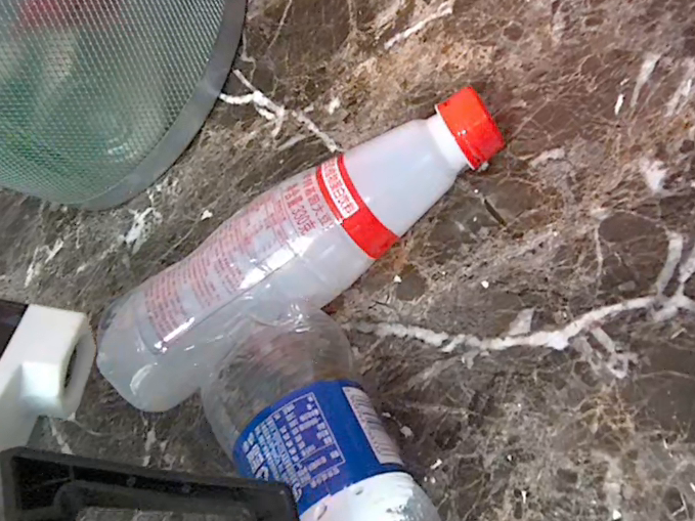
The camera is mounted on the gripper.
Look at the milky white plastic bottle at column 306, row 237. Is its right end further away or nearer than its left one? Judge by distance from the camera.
nearer
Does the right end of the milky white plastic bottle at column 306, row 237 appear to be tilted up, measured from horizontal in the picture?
yes
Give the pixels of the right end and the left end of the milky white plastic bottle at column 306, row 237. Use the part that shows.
column 492, row 118 and column 100, row 369
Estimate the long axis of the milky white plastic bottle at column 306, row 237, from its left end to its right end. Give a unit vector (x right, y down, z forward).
x=0.84, y=-0.50, z=-0.20
